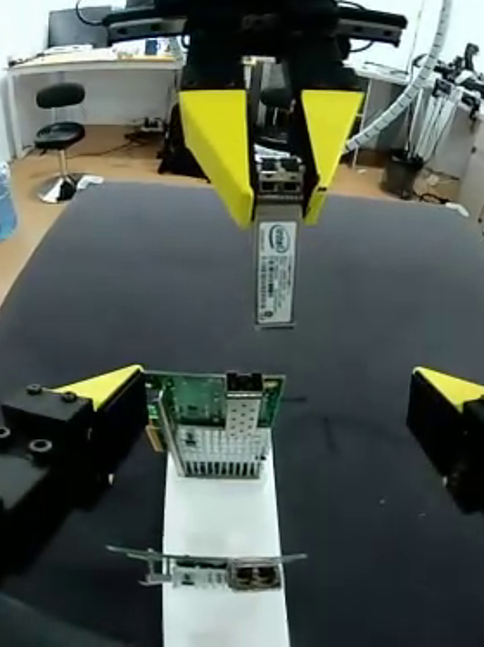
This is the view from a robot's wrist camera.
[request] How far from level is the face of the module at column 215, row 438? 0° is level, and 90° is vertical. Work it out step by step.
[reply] Normal (right, down, forward): [-0.01, 0.72, -0.70]
Up: [0.06, -0.66, -0.75]
Result: 87°
